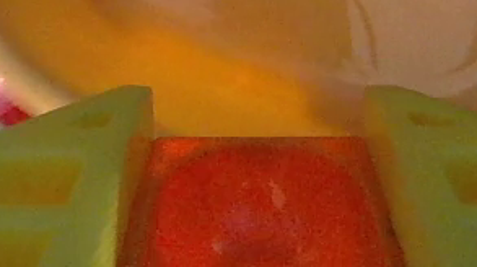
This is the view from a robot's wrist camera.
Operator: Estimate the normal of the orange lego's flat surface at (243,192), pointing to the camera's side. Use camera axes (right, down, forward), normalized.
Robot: [-0.03, -0.33, -0.94]
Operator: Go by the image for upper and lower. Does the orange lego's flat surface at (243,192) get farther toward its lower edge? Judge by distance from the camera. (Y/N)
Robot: N
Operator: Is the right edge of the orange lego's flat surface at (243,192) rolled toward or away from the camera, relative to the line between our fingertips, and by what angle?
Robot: 0°
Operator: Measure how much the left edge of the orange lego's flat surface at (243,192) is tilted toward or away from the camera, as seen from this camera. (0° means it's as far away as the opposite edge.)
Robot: away by 1°
